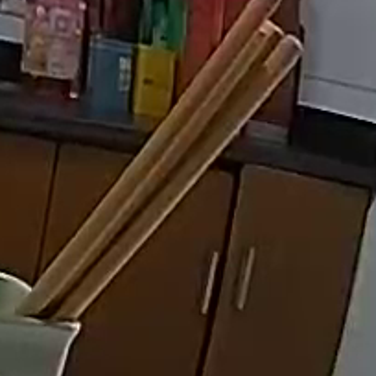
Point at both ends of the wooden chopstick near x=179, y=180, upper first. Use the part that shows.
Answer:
x=290, y=35 and x=61, y=322
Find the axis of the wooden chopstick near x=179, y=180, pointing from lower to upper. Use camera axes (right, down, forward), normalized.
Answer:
[0.66, -0.75, -0.06]
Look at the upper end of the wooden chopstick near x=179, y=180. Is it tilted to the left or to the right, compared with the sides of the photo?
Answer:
To the right
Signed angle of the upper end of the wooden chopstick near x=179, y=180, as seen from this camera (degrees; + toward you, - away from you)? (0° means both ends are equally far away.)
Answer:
4
